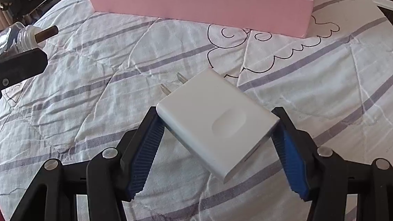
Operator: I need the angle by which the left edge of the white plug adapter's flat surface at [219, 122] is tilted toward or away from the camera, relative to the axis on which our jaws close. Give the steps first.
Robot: Normal (right, down, forward): [-0.09, -0.47, -0.88]
Line between the fingertips: [1.00, 0.01, -0.08]
Result: away by 2 degrees
